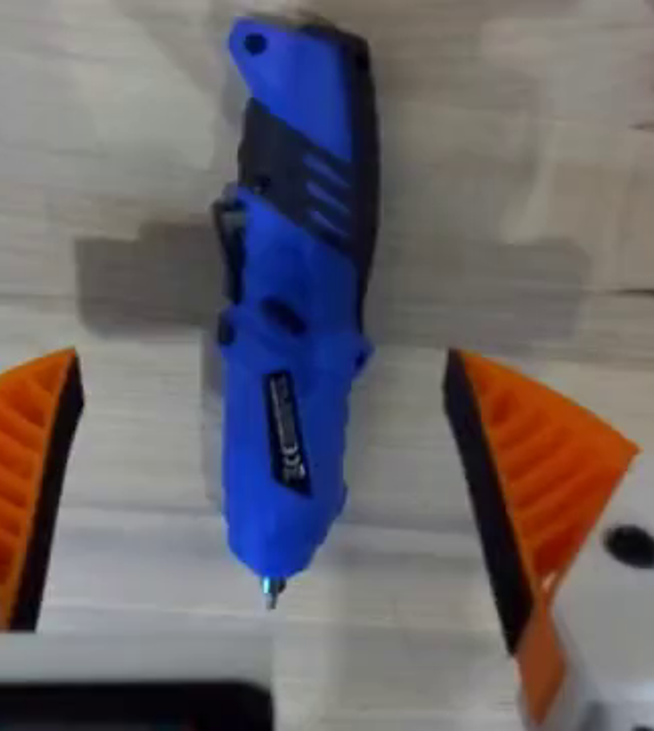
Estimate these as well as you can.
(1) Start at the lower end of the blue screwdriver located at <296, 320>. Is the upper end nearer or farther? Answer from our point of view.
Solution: Nearer.
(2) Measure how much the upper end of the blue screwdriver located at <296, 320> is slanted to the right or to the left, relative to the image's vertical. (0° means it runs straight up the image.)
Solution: To the right by 5°.
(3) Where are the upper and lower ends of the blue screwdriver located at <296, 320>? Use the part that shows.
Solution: <324, 21> and <269, 608>
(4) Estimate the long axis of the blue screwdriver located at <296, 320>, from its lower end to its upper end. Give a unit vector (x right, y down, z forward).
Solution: (0.10, -0.93, -0.36)
